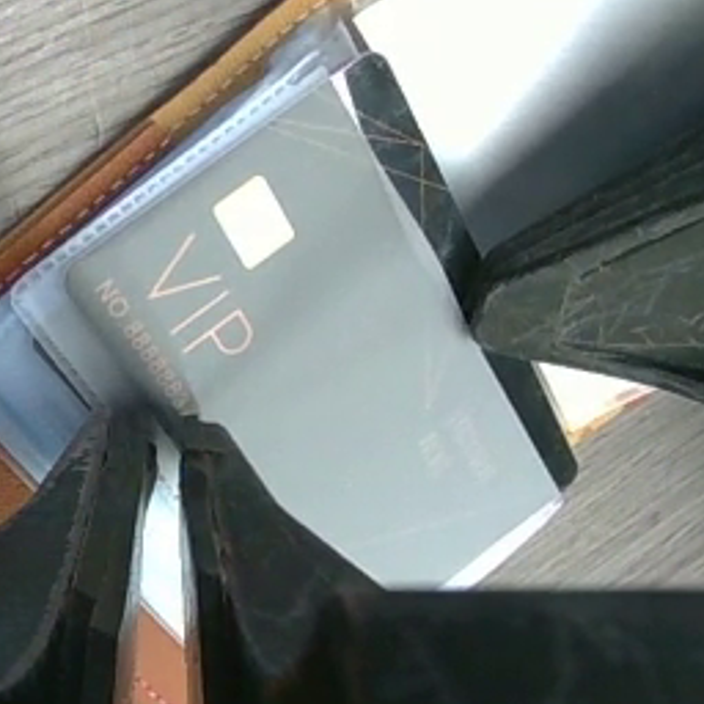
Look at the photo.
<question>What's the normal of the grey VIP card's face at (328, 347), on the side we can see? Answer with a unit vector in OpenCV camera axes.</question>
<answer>x=0.52, y=0.34, z=-0.79</answer>
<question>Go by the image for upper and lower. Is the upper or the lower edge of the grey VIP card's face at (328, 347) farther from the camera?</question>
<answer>The lower edge.</answer>
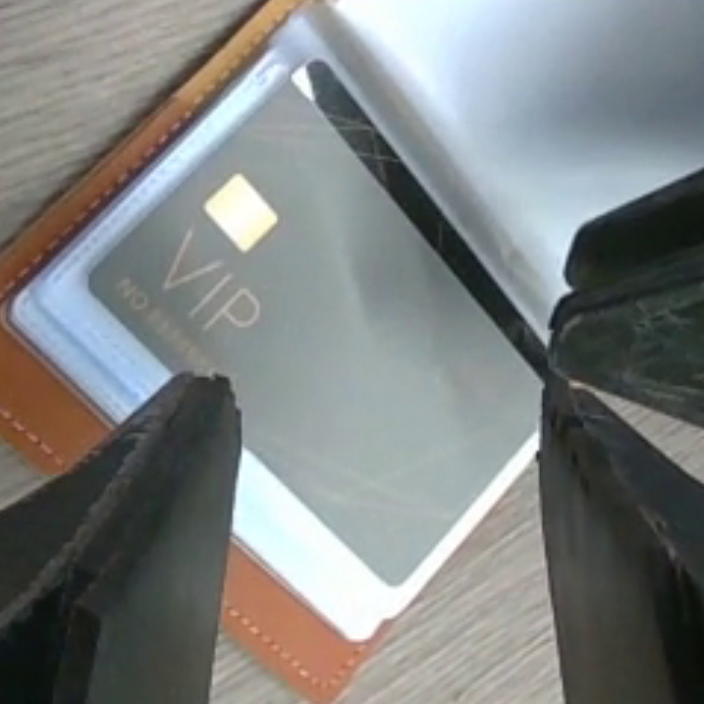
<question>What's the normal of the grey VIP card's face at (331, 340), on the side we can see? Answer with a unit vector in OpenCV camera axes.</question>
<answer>x=0.45, y=0.21, z=-0.87</answer>
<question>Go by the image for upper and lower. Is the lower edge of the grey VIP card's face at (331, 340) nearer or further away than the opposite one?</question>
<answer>Further away.</answer>
